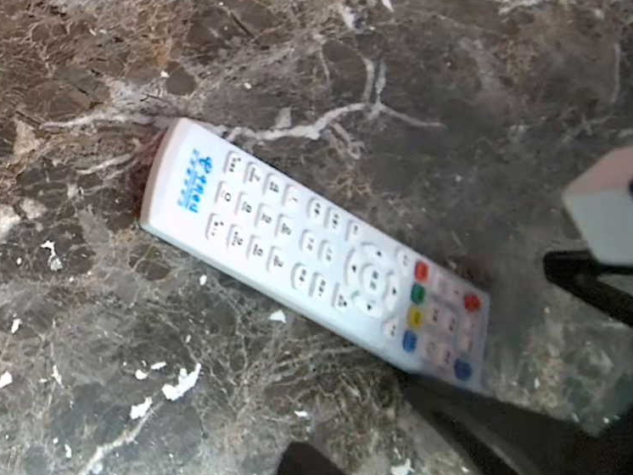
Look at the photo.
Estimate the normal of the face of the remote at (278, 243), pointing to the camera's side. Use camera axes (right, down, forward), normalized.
(0.73, -0.09, -0.68)
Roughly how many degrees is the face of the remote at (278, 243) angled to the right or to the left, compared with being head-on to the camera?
to the right by 44 deg
